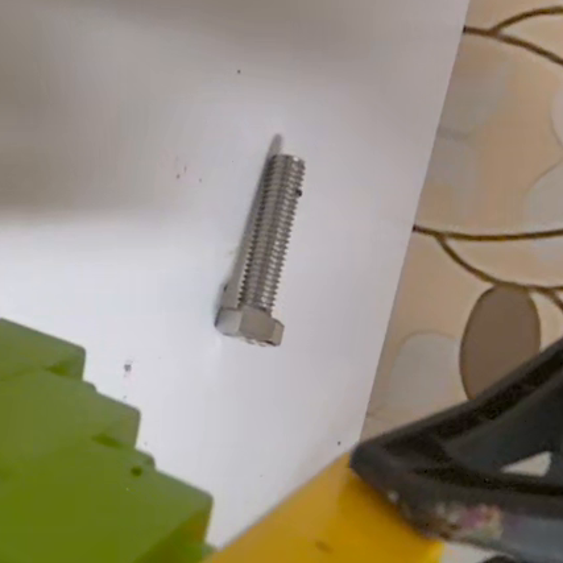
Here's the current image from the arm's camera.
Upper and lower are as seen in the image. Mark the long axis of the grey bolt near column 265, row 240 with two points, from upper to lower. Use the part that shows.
column 291, row 141 and column 239, row 337
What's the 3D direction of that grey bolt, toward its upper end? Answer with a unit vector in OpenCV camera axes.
[0.26, -0.95, 0.16]
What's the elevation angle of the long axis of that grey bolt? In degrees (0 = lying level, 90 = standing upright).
3 deg.
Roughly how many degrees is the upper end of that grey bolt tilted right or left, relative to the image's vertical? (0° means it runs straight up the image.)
15 deg right.
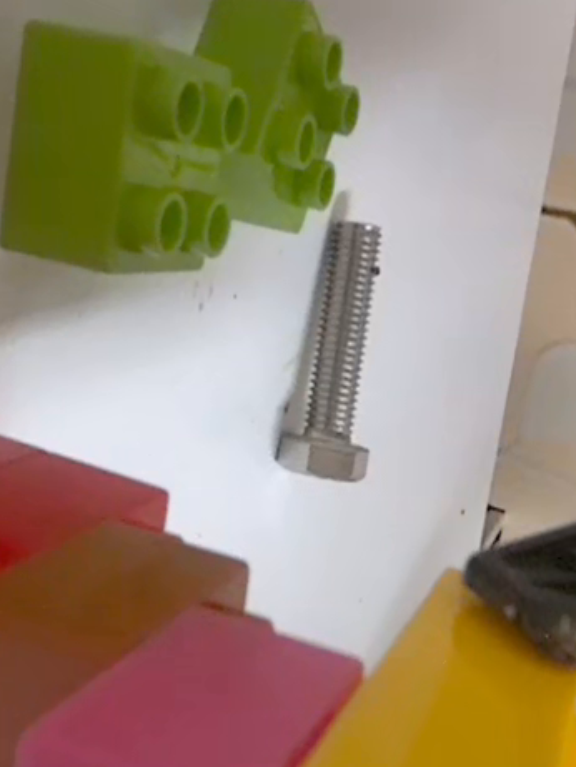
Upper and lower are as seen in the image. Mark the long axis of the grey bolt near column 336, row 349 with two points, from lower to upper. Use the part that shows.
column 317, row 478 and column 356, row 219
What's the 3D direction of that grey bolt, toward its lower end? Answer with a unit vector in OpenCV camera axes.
[-0.16, 0.99, -0.01]
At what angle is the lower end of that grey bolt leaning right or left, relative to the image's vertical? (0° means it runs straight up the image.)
9 deg left.
